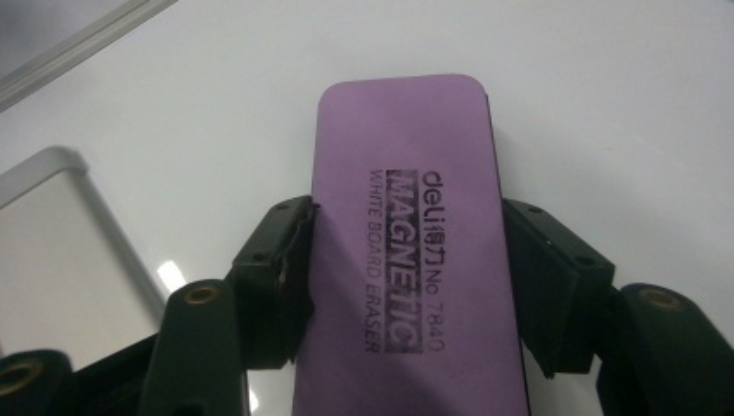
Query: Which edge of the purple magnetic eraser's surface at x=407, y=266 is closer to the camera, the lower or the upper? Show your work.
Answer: Normal (right, down, forward): [-0.12, -0.35, -0.93]
Result: the lower edge
